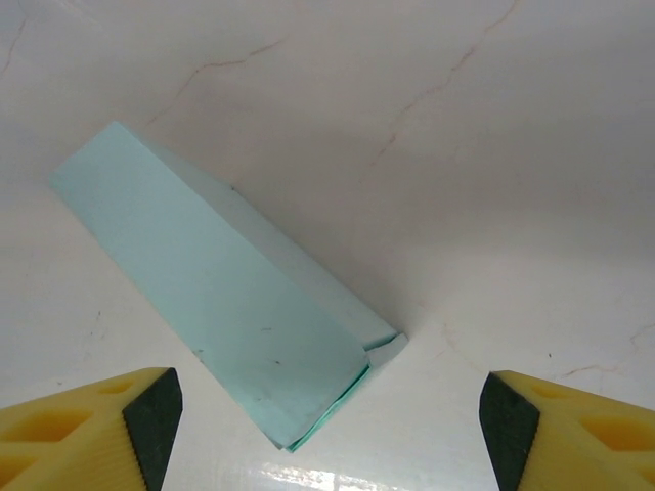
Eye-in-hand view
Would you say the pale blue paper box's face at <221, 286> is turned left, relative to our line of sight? Yes.
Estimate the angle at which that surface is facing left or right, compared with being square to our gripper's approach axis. 15° left.
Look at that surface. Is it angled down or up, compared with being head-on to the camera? Up.
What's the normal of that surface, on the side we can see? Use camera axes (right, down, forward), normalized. [-0.19, -0.24, -0.95]
